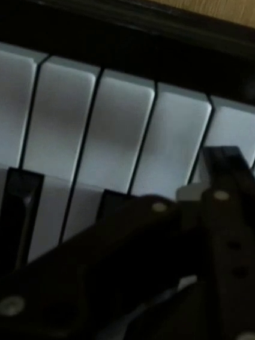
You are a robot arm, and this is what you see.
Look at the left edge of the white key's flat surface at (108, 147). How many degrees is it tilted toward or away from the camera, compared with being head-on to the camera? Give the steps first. Normal (right, down, forward): [-0.04, 0.42, -0.91]
Result: 5° away.
